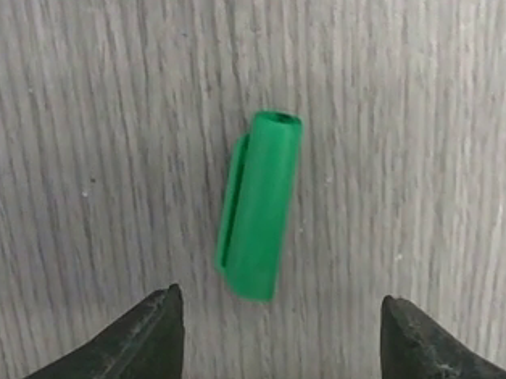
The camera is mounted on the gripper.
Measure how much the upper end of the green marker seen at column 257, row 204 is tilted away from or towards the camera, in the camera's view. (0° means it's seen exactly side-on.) towards the camera by 20 deg
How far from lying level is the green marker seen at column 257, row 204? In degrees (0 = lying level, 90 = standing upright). 0 deg
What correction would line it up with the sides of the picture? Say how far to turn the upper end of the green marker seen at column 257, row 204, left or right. turn it left by 10 deg
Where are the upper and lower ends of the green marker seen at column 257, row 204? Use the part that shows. column 274, row 111 and column 241, row 296
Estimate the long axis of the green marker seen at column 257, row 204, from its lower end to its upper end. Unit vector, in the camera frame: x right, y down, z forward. [0.17, -0.93, -0.32]
